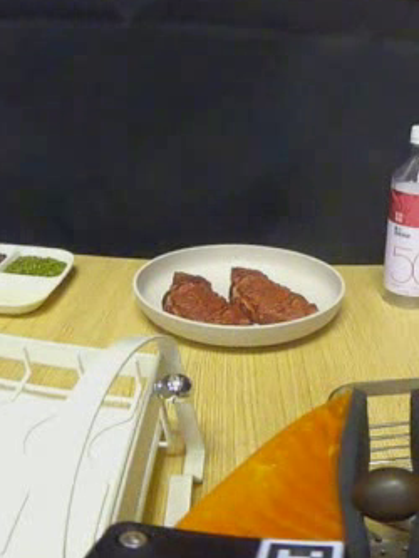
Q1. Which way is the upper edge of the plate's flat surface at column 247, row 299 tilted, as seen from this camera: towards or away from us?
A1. away from us

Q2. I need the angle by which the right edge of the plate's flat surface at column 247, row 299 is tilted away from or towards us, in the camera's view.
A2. towards us by 2°

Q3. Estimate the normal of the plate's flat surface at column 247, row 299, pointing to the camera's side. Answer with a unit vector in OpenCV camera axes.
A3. [-0.03, -0.92, -0.39]

